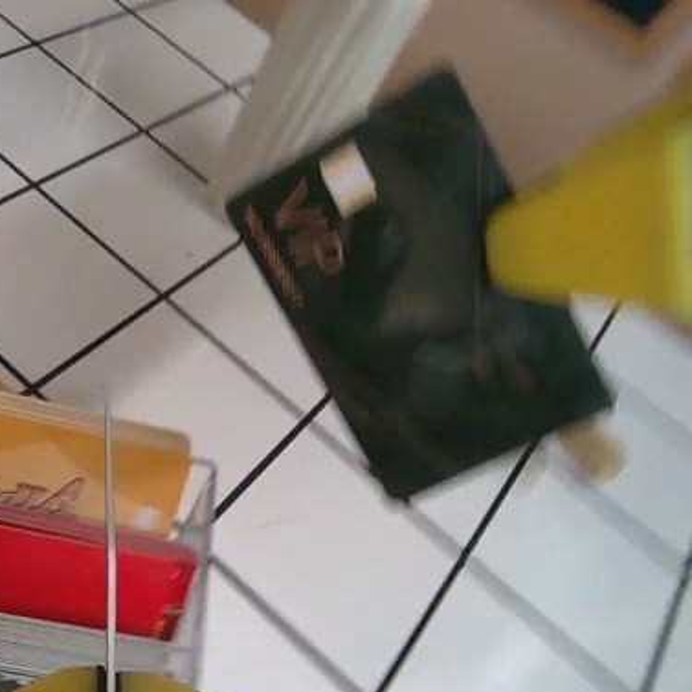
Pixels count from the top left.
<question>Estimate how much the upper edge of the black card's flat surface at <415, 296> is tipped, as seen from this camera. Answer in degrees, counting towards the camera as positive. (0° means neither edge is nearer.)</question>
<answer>6</answer>
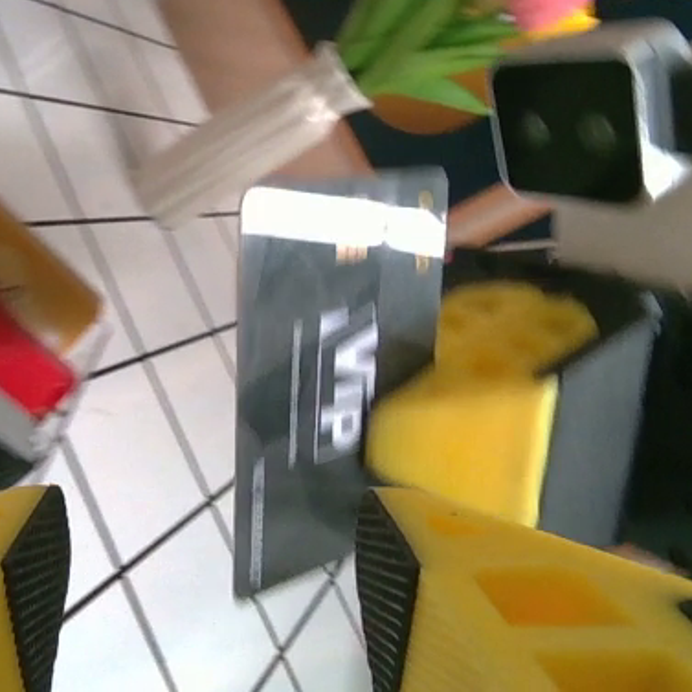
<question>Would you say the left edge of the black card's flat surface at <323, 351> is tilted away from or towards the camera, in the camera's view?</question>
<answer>Towards.</answer>
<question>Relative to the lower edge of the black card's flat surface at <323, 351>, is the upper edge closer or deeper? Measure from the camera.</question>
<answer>Closer.</answer>
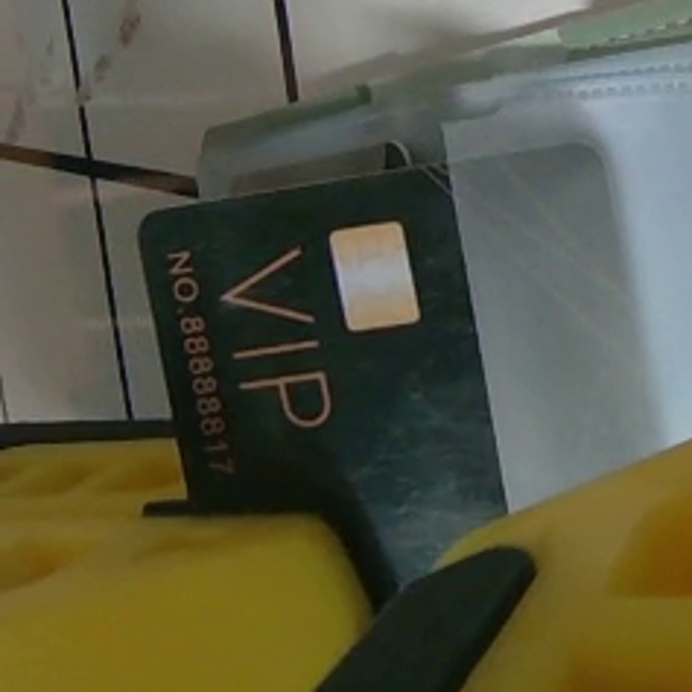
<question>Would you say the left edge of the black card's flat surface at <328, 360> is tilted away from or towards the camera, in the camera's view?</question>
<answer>Away.</answer>
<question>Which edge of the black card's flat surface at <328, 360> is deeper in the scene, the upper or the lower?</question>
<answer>The lower edge.</answer>
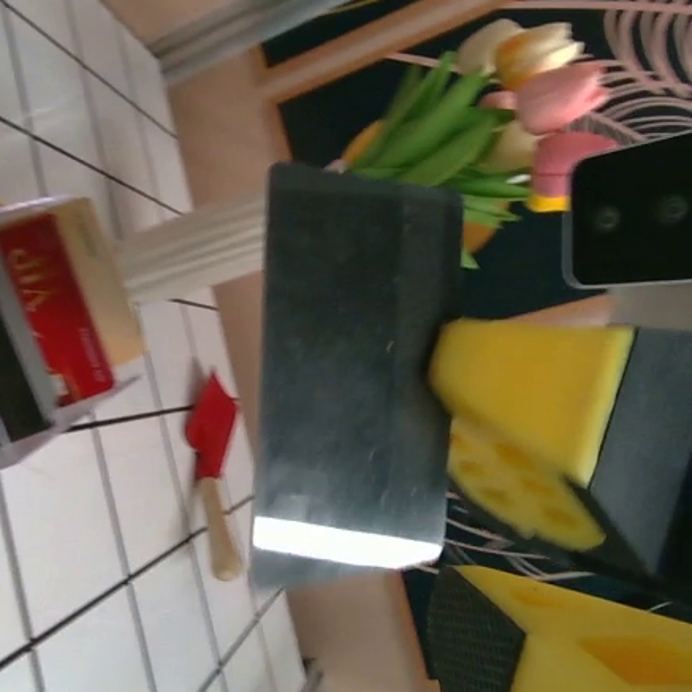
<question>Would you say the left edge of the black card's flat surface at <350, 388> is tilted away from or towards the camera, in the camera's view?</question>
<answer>Towards.</answer>
